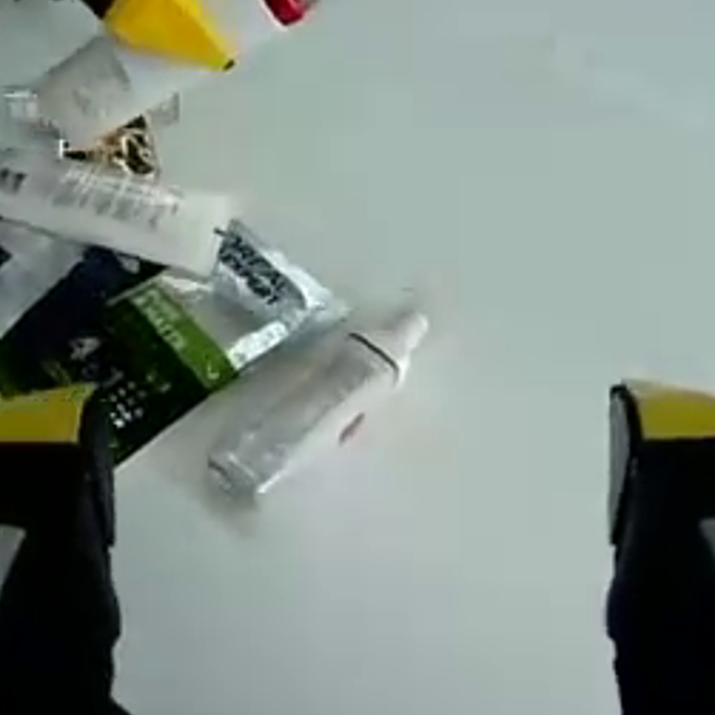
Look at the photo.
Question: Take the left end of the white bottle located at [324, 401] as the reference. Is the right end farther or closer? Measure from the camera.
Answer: Farther

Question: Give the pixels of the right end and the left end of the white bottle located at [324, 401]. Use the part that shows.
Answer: [422, 314] and [222, 483]

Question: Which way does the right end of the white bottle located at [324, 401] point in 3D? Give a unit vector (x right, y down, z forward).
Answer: x=0.66, y=-0.58, z=0.48

